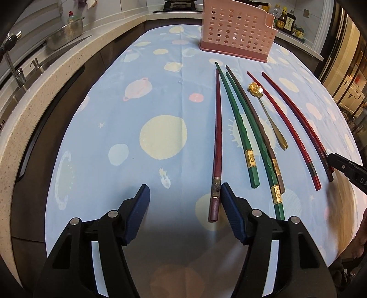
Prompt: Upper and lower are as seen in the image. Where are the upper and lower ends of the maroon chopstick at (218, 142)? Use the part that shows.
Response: (216, 62) and (212, 222)

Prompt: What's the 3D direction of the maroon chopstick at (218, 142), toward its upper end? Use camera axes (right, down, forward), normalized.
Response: [0.15, -0.86, 0.49]

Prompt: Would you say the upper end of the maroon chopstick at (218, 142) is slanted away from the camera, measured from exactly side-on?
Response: Yes

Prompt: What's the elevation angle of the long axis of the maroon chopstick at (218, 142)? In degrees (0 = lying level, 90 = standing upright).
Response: 1 deg

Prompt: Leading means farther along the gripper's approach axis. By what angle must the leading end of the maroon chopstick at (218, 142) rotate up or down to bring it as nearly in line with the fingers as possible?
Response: Turn it 45 deg down

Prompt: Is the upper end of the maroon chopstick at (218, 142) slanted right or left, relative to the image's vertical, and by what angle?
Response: 1 deg right

